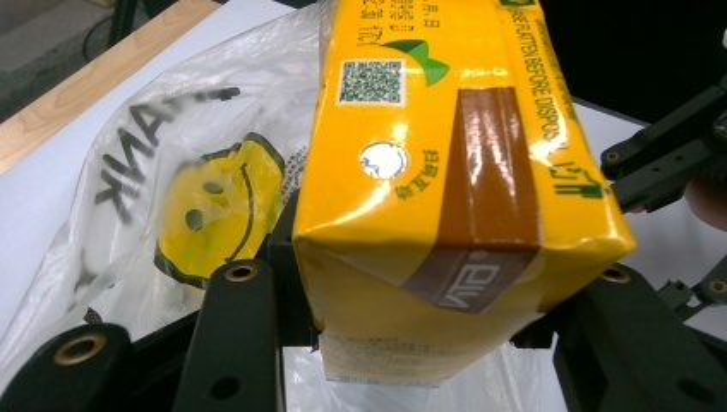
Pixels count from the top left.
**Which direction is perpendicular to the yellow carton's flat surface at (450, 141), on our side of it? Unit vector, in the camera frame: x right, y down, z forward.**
[0.03, -0.48, -0.87]

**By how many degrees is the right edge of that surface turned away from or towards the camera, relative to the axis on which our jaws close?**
1 degree away

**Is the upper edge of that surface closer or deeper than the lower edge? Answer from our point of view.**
deeper

